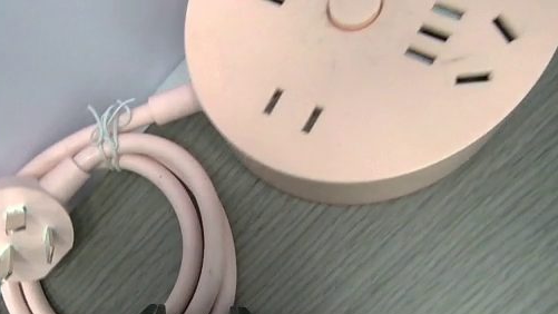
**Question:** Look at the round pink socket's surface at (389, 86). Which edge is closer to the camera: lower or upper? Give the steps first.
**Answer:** Normal (right, down, forward): [-0.14, -0.35, -0.93]
Result: lower

